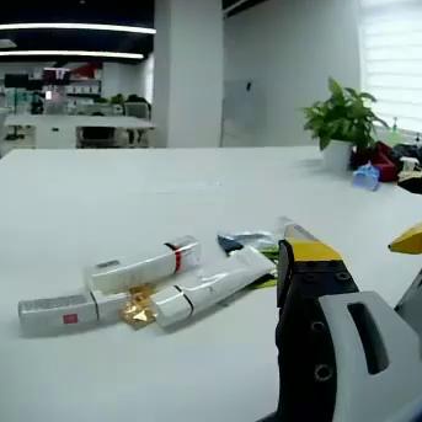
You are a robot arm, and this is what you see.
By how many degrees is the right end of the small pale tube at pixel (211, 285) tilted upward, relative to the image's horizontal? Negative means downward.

28

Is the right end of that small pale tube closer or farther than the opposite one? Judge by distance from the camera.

farther

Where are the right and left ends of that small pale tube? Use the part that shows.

(266, 252) and (153, 313)

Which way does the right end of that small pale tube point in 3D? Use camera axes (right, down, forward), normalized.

x=0.68, y=-0.21, z=0.71

